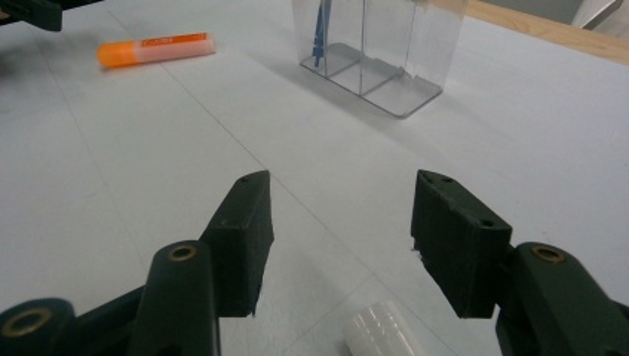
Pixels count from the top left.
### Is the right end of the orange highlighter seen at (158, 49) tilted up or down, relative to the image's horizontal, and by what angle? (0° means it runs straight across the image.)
7° up.

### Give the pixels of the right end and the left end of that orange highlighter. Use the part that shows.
(214, 42) and (97, 56)

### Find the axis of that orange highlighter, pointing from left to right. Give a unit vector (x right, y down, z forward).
x=0.98, y=-0.16, z=0.11

